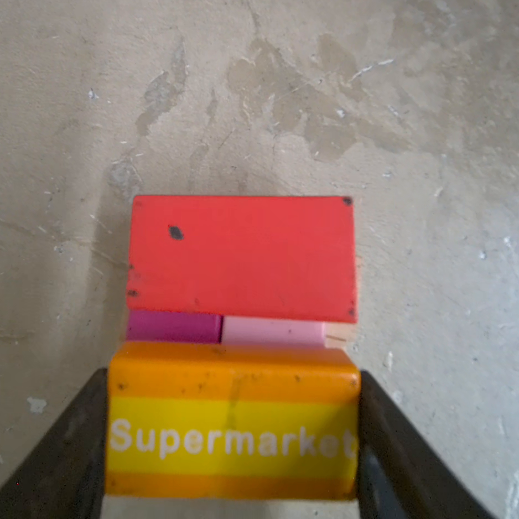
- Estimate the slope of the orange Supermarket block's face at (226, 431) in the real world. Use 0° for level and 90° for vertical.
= 11°
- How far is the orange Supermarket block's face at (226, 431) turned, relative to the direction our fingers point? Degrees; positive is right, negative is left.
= -1
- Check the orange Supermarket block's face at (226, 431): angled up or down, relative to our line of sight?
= down
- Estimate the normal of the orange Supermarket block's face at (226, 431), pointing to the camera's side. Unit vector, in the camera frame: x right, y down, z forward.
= (0.07, 0.07, -1.00)
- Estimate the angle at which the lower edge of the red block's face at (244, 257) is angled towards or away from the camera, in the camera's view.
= 1° towards the camera
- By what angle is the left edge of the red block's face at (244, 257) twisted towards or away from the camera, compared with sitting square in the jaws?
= 11° away from the camera
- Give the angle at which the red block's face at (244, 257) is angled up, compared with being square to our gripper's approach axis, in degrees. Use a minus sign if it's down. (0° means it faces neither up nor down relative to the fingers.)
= 38
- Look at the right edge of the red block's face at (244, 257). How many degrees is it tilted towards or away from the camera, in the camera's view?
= 8° towards the camera
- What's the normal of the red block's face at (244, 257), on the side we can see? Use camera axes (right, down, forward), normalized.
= (-0.10, -0.01, -0.99)
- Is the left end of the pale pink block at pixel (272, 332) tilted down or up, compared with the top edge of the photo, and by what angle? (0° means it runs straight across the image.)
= 3° up
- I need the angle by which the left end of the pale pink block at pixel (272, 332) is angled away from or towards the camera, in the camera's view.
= 5° towards the camera
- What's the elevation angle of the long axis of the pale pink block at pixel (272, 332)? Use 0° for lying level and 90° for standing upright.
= 9°
